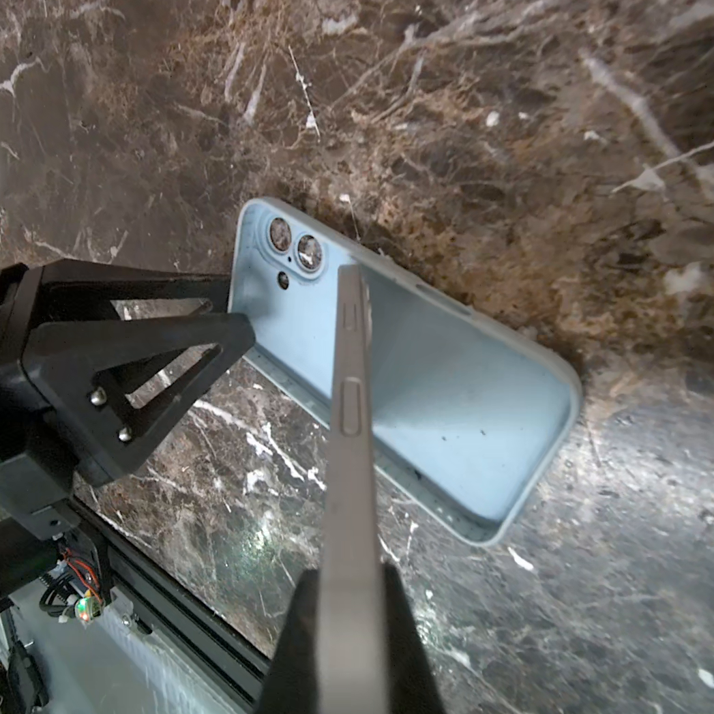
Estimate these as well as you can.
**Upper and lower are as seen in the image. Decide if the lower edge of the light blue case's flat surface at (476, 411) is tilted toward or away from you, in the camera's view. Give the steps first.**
Normal (right, down, forward): [-0.57, 0.25, -0.79]
Result: away from me

